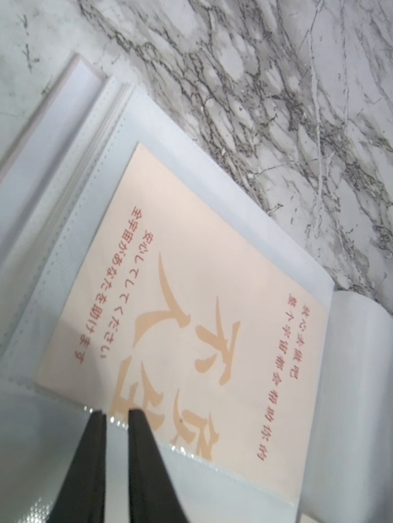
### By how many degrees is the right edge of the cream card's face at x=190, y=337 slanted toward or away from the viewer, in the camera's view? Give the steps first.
Normal (right, down, forward): x=0.69, y=-0.10, z=-0.72
Result: Away by 42°

